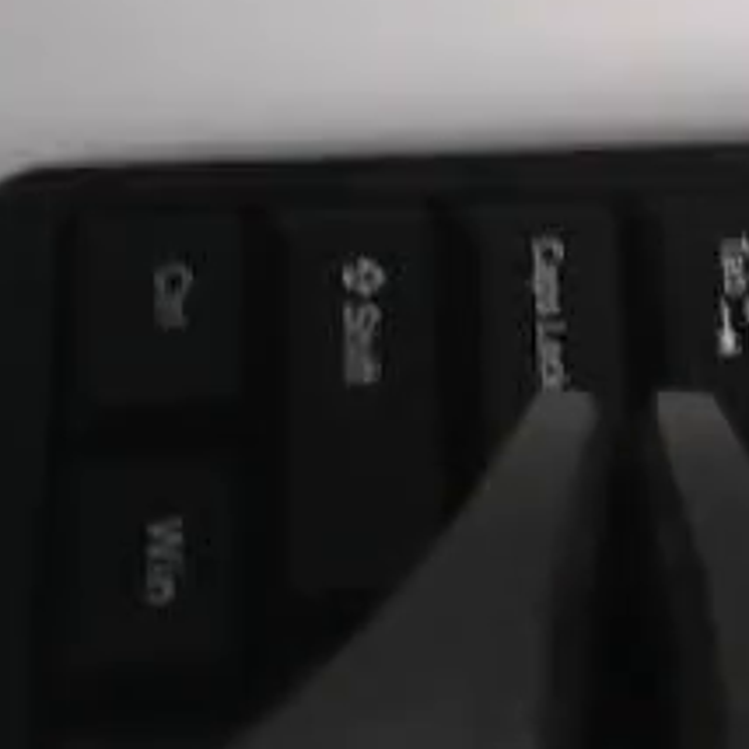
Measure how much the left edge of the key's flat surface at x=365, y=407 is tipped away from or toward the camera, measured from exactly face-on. Away from the camera by 3 deg.
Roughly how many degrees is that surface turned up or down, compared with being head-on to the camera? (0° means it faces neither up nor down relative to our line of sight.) Up by 15 deg.
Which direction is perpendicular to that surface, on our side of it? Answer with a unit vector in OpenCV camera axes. [-0.04, -0.27, -0.96]
